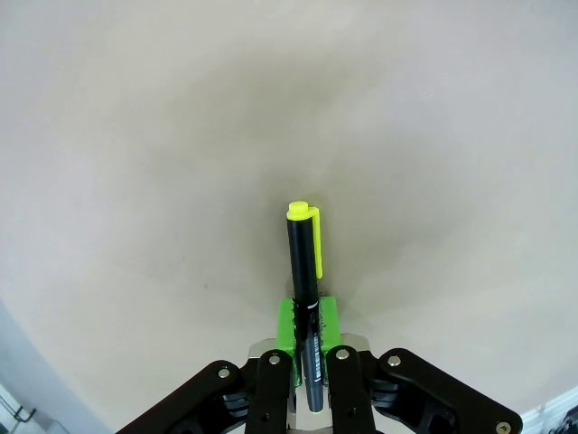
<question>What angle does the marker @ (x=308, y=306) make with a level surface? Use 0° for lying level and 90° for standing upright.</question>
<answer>15°.</answer>
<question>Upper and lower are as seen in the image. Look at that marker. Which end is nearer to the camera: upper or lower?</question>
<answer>Upper.</answer>
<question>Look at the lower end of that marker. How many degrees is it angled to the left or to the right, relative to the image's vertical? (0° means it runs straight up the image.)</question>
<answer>4° right.</answer>
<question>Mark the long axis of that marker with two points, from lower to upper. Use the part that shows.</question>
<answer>(x=314, y=412) and (x=301, y=201)</answer>
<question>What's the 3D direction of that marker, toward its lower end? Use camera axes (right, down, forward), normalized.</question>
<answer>[0.08, 0.99, 0.12]</answer>
